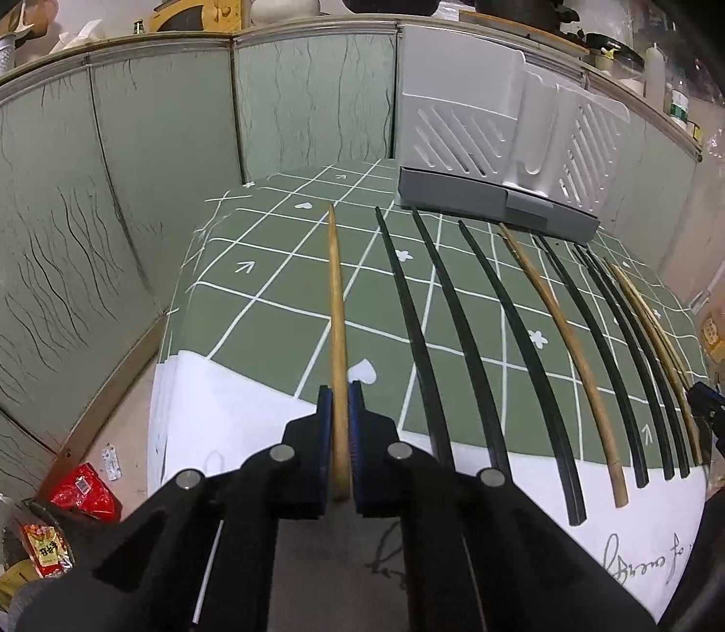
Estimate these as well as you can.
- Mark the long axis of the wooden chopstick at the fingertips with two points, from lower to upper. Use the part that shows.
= (x=343, y=502) and (x=332, y=202)
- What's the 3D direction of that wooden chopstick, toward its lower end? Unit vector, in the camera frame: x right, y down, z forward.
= x=0.09, y=0.69, z=-0.72
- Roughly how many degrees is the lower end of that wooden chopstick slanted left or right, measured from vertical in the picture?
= Right by 2°.
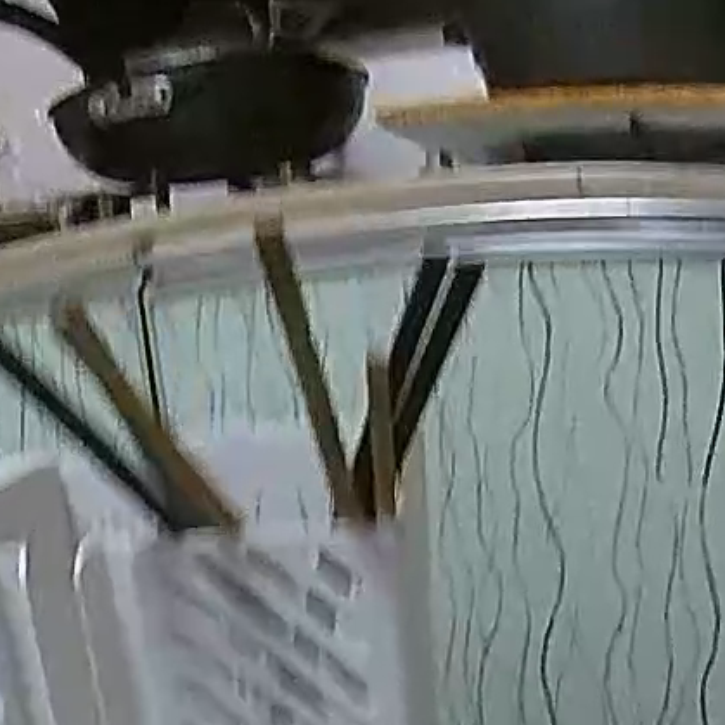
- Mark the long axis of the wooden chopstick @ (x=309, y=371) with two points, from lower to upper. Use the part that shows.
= (x=350, y=522) and (x=265, y=222)
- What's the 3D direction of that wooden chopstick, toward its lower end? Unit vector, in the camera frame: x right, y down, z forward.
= x=0.18, y=0.82, z=0.54
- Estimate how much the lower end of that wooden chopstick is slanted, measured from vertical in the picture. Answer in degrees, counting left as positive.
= -16
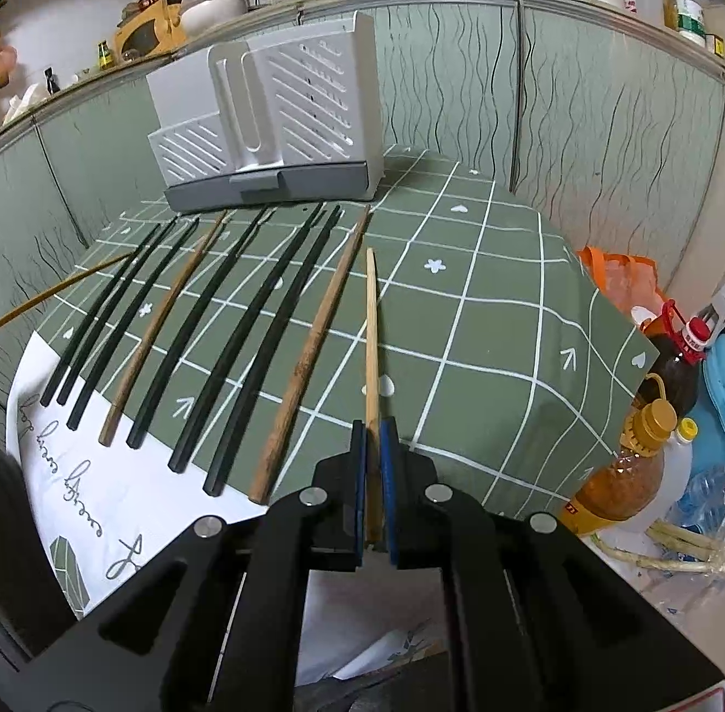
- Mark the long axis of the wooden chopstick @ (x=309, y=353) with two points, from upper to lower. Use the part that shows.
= (x=370, y=206) and (x=256, y=502)
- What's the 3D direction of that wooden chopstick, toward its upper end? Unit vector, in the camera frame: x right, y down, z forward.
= x=0.21, y=-0.78, z=0.59
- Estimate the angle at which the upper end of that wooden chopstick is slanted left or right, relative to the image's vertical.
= Right by 21°.
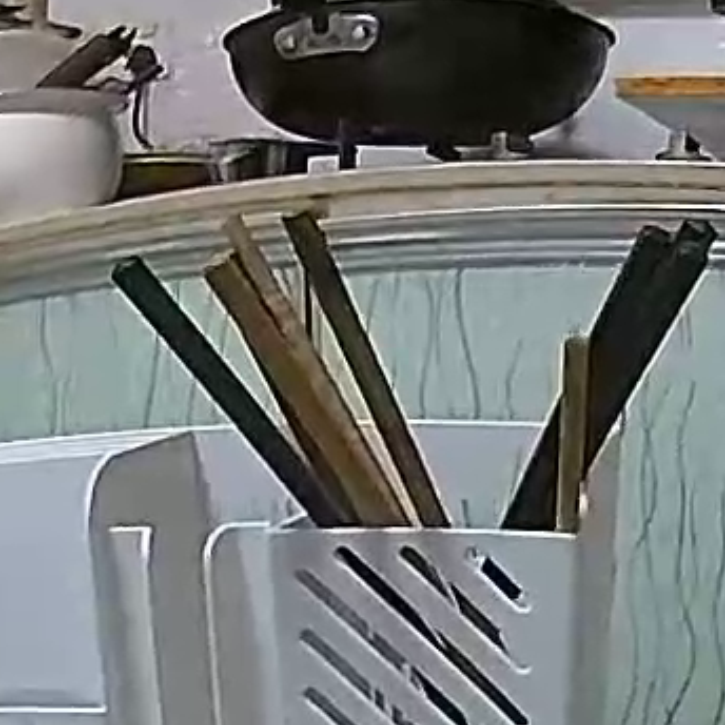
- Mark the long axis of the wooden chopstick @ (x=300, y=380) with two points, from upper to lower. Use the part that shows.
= (x=212, y=234) and (x=387, y=529)
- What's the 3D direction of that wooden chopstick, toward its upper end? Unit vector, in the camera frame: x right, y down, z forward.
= x=-0.41, y=-0.79, z=-0.46
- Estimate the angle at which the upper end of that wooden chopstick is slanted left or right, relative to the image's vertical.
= Left by 31°.
